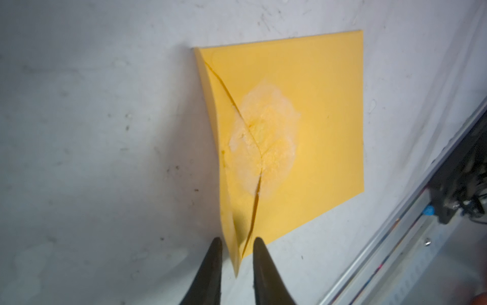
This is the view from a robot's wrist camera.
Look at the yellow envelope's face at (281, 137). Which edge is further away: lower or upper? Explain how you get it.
Normal (right, down, forward): x=0.42, y=0.20, z=-0.89
Result: the lower edge
